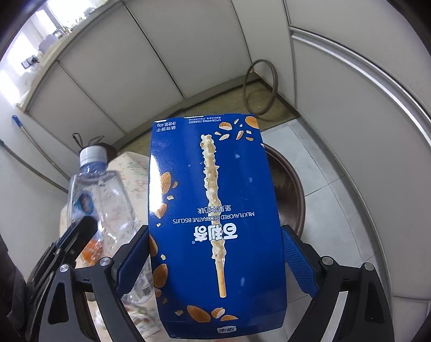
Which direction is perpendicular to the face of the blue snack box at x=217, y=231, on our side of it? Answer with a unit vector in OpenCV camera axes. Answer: [0.02, -0.43, -0.90]
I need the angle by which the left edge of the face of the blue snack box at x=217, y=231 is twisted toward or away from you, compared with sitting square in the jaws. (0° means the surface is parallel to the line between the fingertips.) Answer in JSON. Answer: {"direction": "toward", "degrees": 1}
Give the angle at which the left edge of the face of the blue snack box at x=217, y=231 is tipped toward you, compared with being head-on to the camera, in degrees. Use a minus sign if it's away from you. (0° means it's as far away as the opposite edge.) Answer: 2
